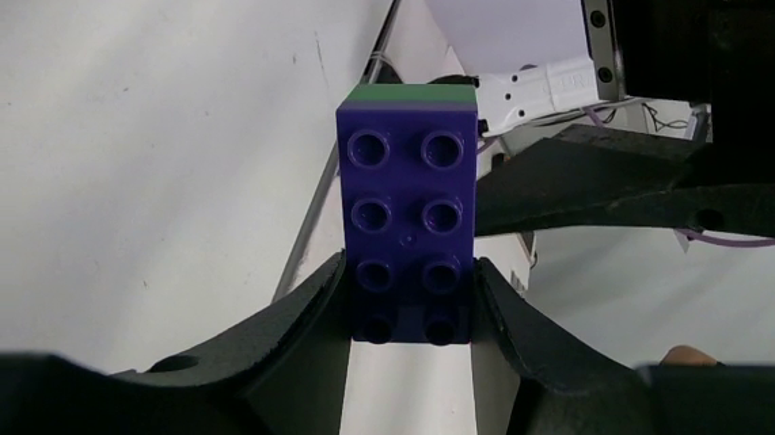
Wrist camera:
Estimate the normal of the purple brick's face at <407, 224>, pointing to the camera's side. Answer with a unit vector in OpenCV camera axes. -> x=-0.09, y=0.39, z=-0.92
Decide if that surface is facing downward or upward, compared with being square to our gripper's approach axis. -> Up
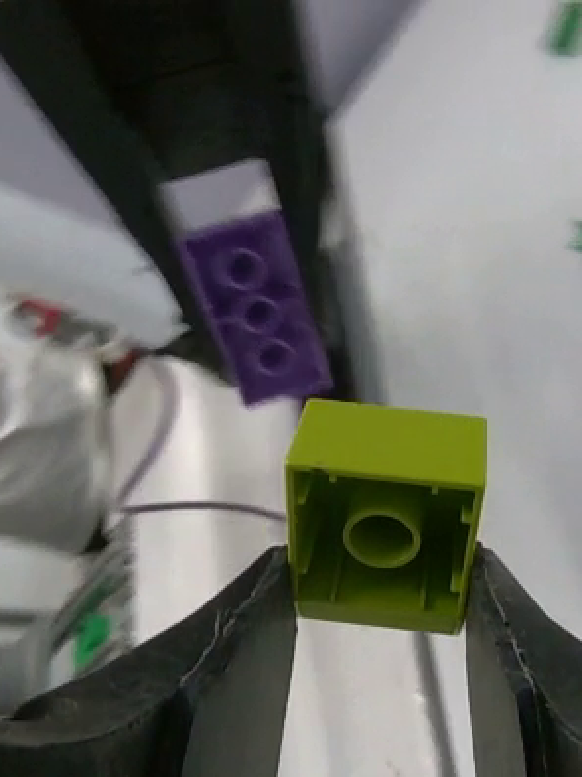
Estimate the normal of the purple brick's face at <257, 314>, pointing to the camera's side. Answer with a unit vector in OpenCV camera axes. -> x=0.05, y=0.48, z=-0.88
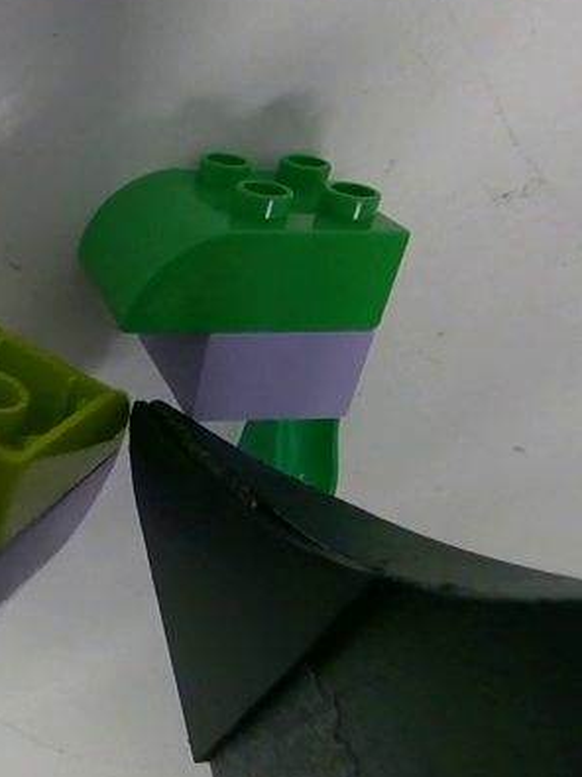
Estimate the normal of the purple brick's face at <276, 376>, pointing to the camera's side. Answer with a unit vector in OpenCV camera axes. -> x=0.39, y=0.59, z=-0.71
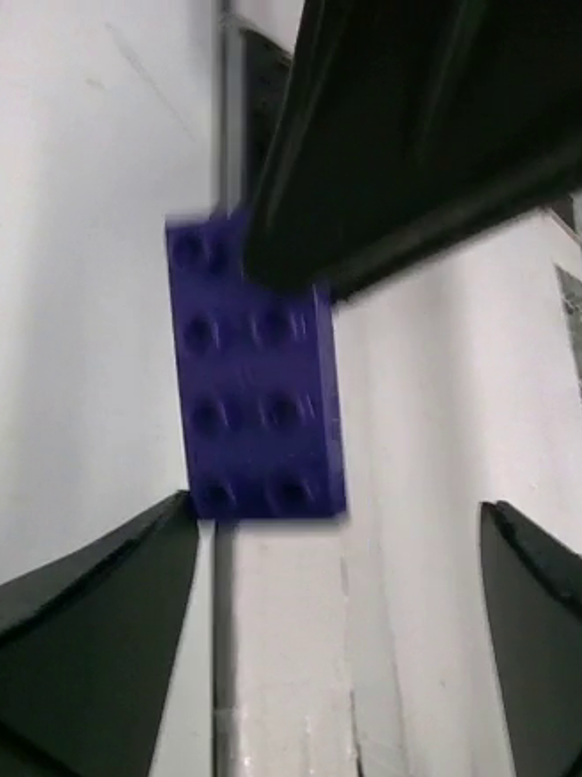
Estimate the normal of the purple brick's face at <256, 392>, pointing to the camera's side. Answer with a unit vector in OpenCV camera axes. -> x=-0.31, y=-0.03, z=-0.95
